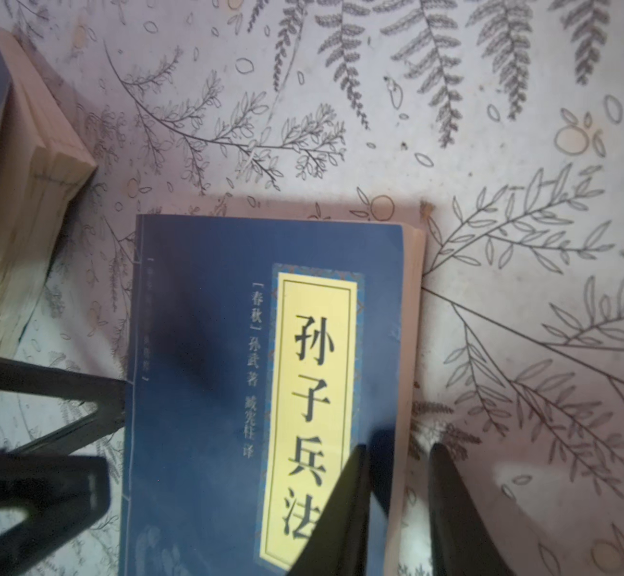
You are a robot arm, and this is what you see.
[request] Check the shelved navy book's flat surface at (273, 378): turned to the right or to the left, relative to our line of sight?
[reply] left
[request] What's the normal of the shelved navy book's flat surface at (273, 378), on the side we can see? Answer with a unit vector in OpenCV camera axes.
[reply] (-0.62, -0.02, -0.78)
